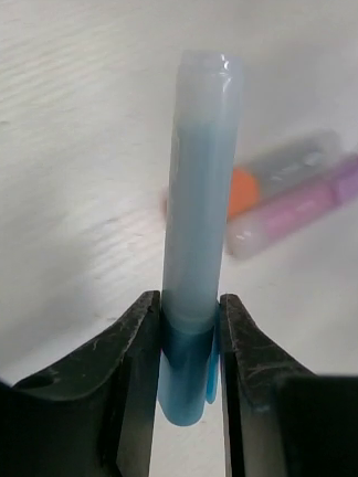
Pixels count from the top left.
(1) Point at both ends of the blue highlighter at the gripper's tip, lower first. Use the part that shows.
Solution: <184, 425> and <209, 52>
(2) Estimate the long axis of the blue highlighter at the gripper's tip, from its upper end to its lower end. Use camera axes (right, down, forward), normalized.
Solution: x=-0.05, y=0.94, z=0.35
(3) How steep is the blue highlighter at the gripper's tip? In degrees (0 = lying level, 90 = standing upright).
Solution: 17°.
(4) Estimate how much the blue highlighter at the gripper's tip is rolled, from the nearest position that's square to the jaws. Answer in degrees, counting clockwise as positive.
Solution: 5
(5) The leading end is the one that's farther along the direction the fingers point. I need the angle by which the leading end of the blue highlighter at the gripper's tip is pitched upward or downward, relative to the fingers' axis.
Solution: Up by 61°.
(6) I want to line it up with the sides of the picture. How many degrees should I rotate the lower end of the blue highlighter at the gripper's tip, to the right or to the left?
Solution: Turn it right by 4°.
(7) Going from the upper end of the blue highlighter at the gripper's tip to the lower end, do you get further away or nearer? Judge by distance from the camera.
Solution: Further away.
